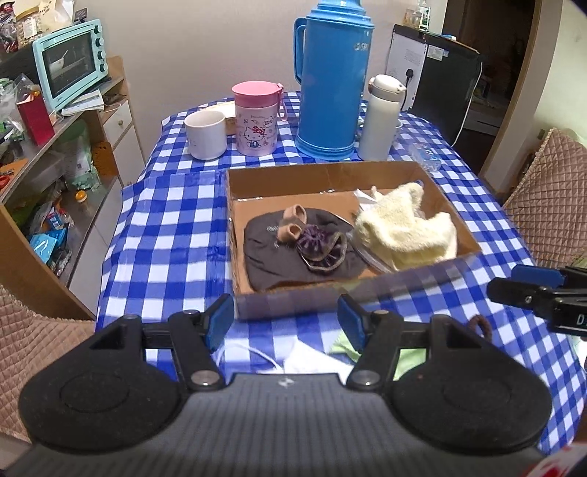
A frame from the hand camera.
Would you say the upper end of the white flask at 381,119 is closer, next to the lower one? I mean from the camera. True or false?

true

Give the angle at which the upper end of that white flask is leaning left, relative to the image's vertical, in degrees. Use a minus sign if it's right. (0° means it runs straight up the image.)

-13

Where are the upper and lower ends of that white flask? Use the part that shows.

391,76 and 371,162

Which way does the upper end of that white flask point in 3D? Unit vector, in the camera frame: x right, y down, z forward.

x=0.05, y=-0.65, z=-0.76

